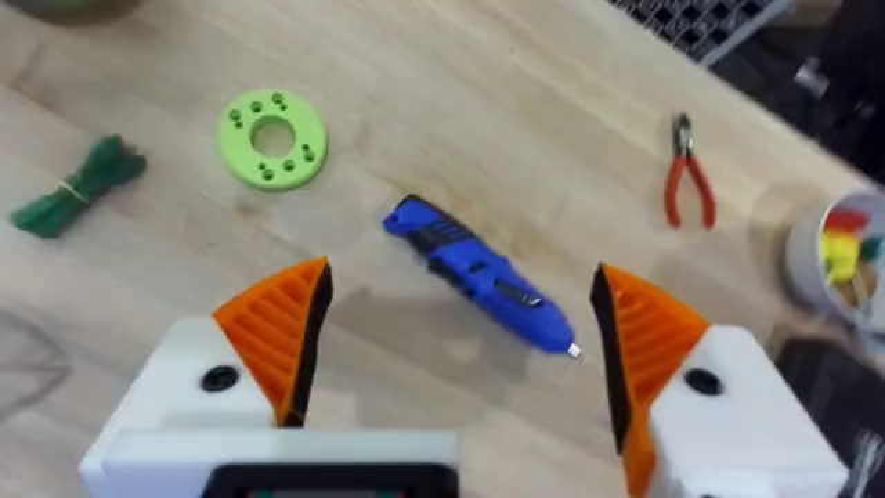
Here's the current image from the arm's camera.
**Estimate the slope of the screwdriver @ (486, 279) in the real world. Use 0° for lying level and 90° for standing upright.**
3 deg

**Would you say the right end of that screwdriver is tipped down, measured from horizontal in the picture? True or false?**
true

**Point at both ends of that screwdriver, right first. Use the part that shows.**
(580, 357) and (397, 204)

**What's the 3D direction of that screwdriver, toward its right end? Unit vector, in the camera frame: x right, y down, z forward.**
[0.77, 0.64, 0.06]

